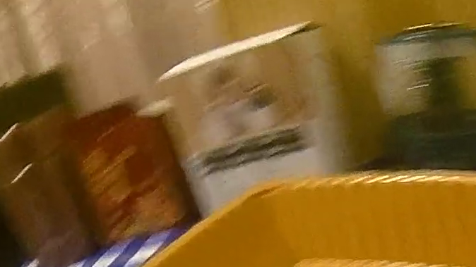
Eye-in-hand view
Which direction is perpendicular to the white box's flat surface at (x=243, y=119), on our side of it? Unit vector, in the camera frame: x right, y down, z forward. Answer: (-0.30, 0.25, -0.92)
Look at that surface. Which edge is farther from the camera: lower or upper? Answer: lower
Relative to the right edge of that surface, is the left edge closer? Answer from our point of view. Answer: no
